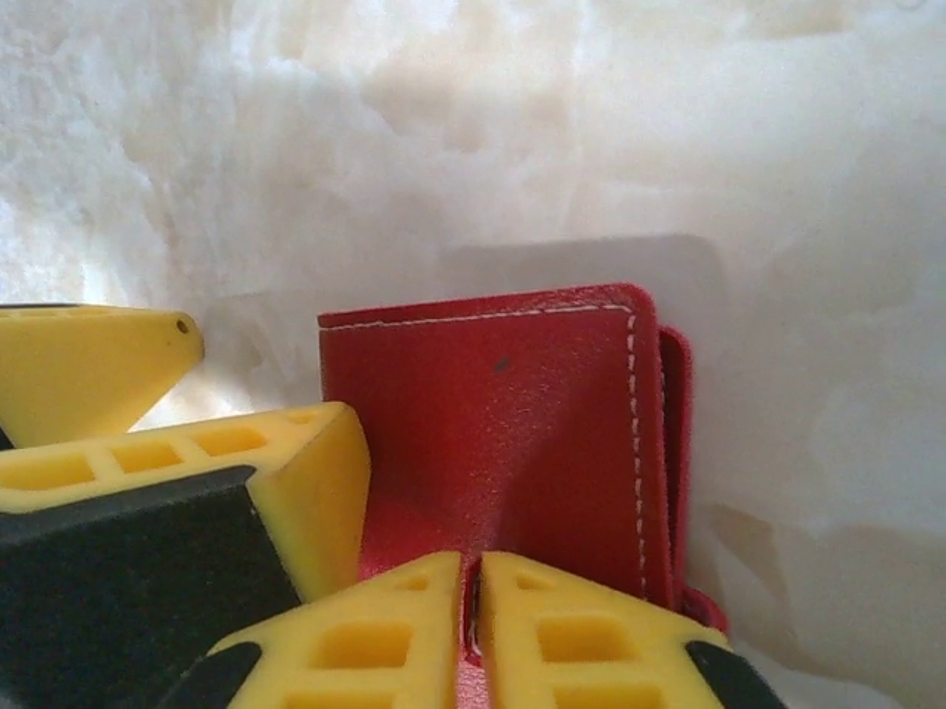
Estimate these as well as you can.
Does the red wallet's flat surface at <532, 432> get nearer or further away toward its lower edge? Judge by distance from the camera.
Further away.
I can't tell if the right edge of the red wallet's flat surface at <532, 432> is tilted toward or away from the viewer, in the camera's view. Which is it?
Toward.
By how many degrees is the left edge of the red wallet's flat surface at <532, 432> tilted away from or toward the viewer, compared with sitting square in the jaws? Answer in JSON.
{"direction": "away", "degrees": 35}
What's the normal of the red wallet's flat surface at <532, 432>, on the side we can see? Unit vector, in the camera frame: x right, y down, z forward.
x=-0.57, y=0.10, z=-0.81
